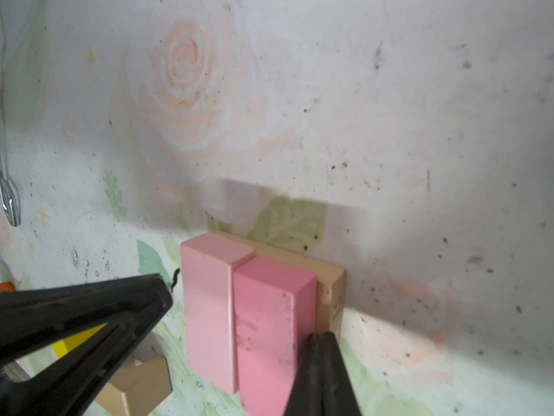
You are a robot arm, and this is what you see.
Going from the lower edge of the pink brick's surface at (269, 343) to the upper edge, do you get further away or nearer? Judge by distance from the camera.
Nearer

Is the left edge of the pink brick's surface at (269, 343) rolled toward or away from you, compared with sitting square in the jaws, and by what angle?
28° away from me

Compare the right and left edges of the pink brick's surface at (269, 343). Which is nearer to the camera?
The right edge

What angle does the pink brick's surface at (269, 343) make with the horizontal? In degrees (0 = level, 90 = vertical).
0°

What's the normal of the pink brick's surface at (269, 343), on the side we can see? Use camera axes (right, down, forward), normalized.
[-0.59, 0.22, -0.77]

